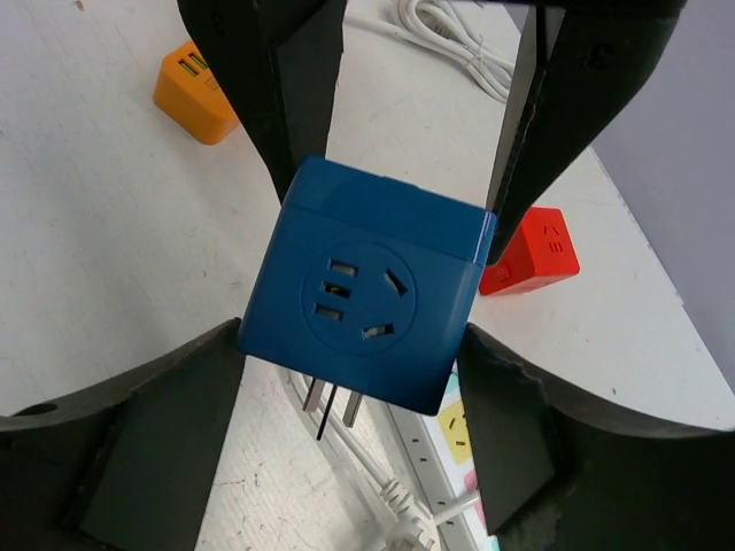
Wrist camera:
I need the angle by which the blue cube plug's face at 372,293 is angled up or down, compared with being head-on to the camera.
3° up
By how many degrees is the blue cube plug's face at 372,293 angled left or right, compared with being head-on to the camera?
0°
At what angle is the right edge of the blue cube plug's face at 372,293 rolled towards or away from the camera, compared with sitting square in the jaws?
1° towards
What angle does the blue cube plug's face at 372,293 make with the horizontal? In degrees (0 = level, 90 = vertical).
35°
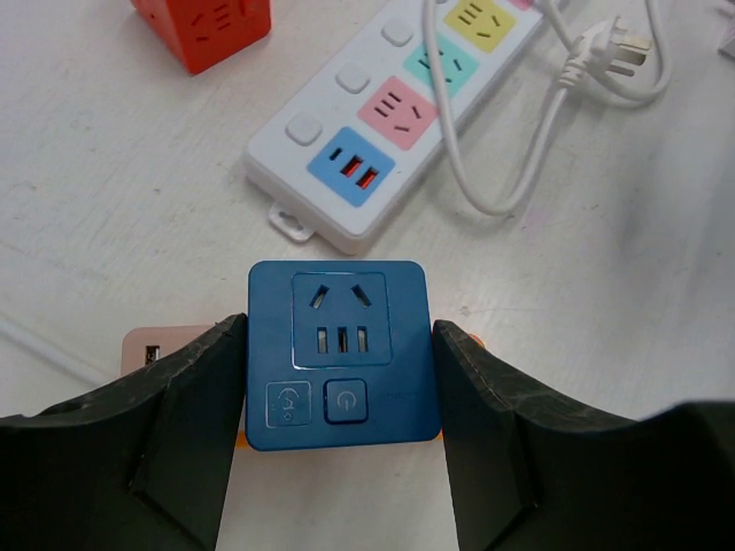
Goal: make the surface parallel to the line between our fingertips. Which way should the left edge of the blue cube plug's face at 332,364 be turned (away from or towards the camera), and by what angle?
turn it 7° away from the camera
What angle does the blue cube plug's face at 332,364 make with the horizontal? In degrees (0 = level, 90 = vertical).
7°
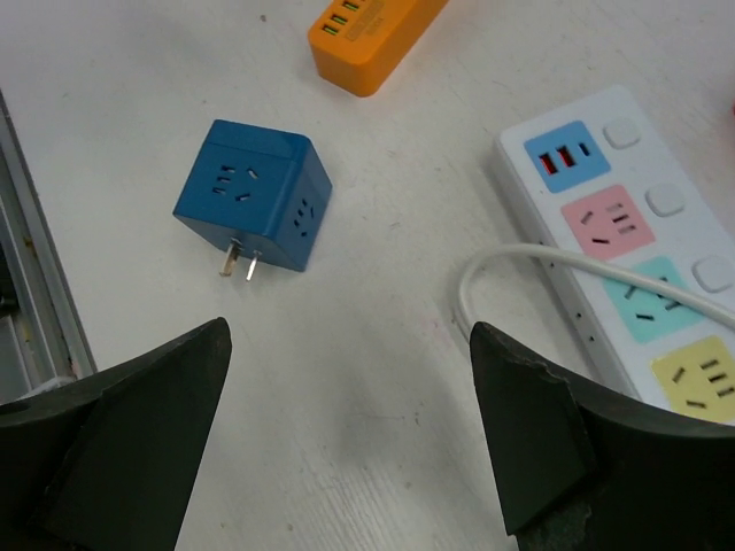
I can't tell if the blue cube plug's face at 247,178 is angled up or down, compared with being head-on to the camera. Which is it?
up
